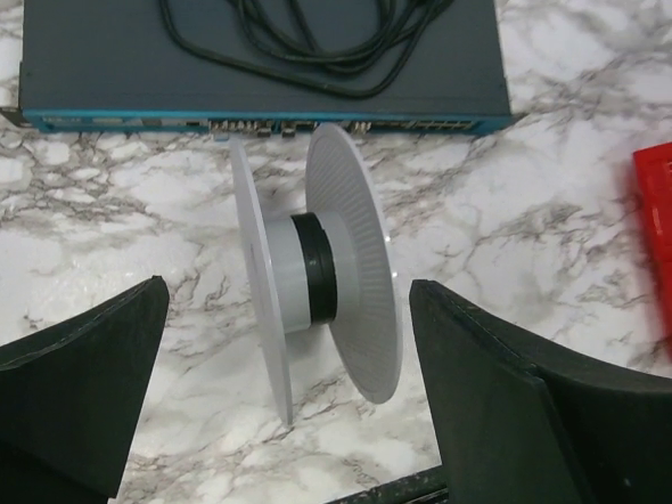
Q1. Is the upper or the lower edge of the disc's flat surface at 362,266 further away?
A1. the lower edge

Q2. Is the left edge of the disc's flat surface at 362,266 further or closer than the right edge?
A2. further

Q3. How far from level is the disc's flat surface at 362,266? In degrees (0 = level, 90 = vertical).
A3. 87°

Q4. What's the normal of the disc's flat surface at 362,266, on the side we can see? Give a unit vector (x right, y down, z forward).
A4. [-0.94, 0.14, -0.30]

